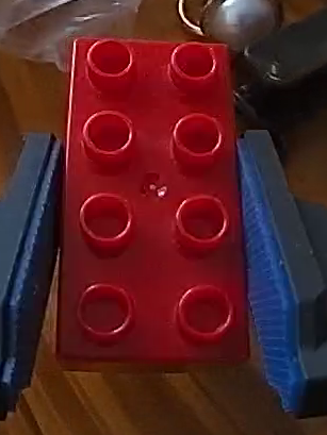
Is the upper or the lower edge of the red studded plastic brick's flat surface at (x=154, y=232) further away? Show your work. Normal (right, down, forward): x=0.09, y=-0.33, z=-0.94
Result: The upper edge
